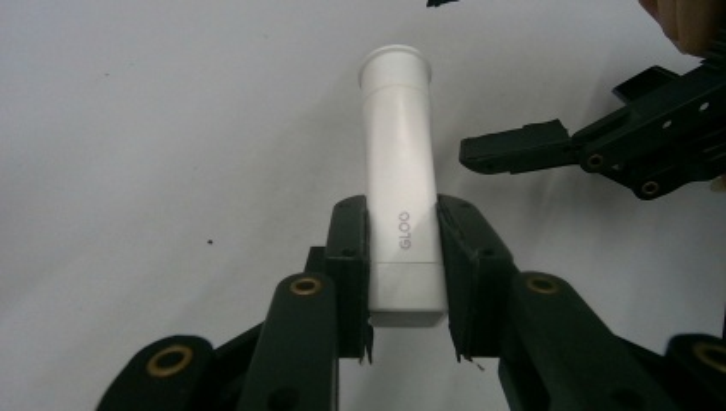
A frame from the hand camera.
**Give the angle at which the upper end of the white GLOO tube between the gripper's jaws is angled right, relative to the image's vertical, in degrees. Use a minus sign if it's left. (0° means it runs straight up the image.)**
-3

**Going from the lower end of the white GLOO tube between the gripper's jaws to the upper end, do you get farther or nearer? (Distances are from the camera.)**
farther

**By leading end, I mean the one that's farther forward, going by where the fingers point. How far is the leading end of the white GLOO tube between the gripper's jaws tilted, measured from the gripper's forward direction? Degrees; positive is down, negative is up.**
-53

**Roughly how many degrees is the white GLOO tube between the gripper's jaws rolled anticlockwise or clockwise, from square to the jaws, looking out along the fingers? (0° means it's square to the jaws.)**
1° anticlockwise

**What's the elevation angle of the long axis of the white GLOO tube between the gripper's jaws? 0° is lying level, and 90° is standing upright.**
11°

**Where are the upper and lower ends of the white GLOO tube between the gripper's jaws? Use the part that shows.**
(392,46) and (408,326)

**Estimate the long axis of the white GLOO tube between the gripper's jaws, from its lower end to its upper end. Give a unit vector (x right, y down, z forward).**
(-0.02, -0.94, 0.34)

